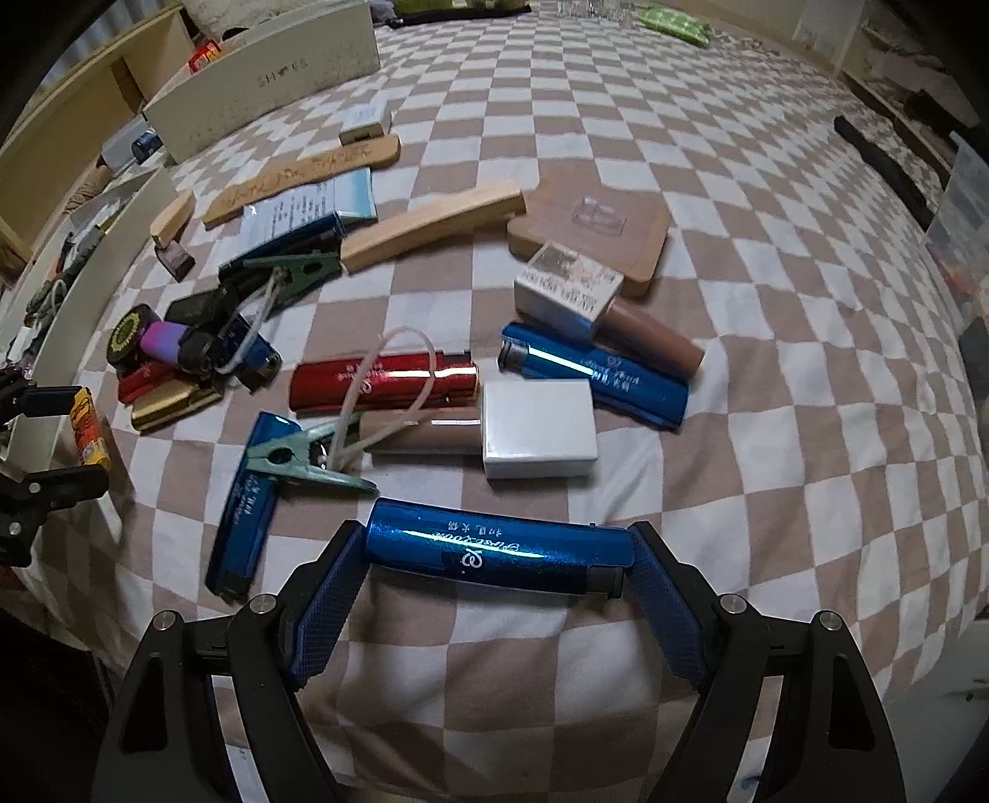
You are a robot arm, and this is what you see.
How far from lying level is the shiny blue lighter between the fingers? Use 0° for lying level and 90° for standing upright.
1 degree
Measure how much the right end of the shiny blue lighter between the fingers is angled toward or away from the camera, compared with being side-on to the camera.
0 degrees
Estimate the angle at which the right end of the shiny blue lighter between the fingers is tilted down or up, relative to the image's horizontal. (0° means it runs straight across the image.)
6 degrees down
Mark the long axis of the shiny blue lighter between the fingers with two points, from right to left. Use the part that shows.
(x=634, y=561) and (x=364, y=533)
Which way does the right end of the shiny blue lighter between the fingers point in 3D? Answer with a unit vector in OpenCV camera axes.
x=0.99, y=0.10, z=-0.05
